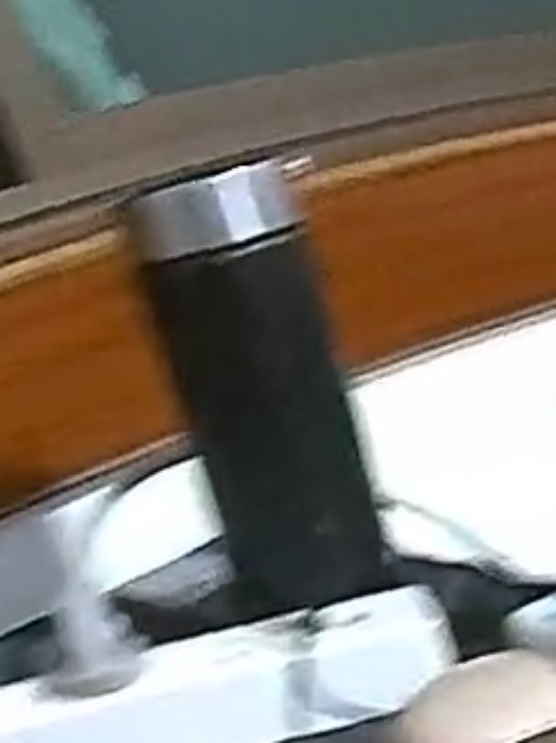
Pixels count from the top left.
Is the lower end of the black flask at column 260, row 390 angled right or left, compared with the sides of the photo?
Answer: right
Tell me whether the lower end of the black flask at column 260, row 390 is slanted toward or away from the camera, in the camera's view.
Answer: away
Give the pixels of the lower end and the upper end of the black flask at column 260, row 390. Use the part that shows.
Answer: column 318, row 607 and column 192, row 177
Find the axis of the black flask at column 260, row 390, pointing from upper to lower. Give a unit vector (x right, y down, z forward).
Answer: [0.24, 0.96, 0.13]
